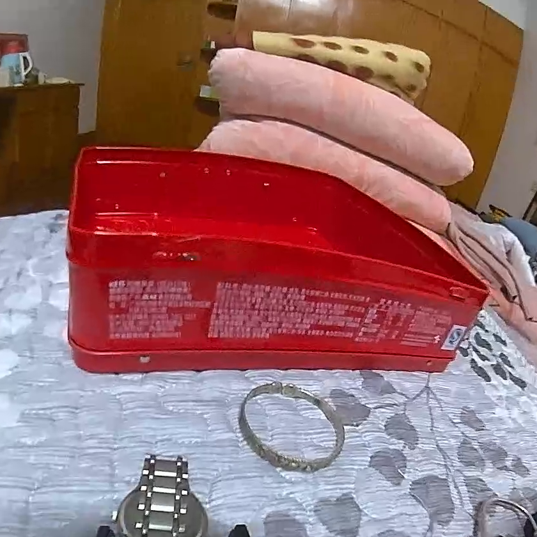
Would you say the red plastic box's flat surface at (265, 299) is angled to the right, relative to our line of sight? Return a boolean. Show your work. Normal (right, down, forward): [0.35, 0.45, -0.82]
Result: True
